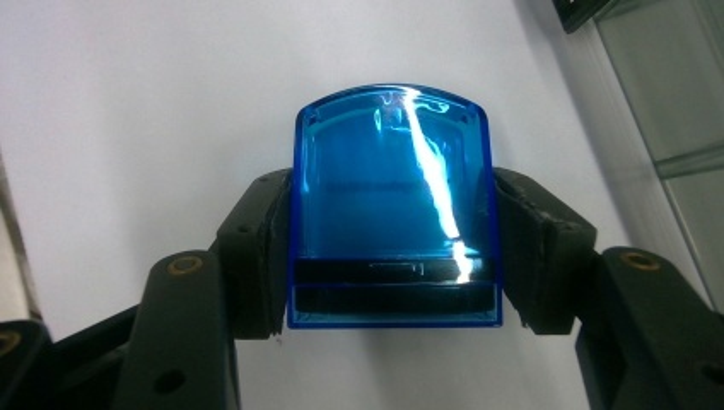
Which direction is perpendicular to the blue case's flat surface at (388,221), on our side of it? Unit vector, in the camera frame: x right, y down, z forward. (-0.04, -0.07, -1.00)
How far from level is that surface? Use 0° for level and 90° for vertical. 1°
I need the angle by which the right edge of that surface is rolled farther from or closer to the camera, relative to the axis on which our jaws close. 3° closer
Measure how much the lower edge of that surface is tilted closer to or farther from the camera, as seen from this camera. 2° closer
